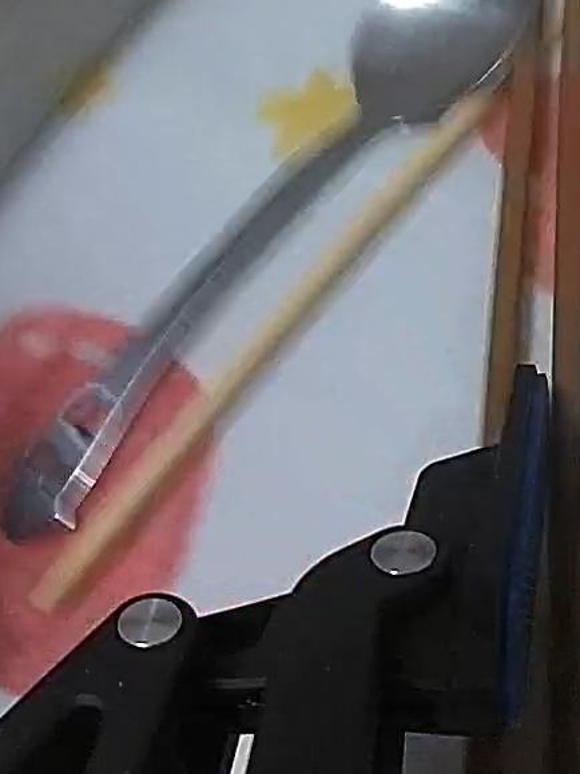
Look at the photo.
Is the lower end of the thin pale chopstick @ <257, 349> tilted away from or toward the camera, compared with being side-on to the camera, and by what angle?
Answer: 5° toward the camera.
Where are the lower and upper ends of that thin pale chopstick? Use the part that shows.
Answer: <40, 614> and <494, 92>
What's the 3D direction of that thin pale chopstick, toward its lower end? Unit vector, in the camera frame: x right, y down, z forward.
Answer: [-0.65, 0.75, -0.07]
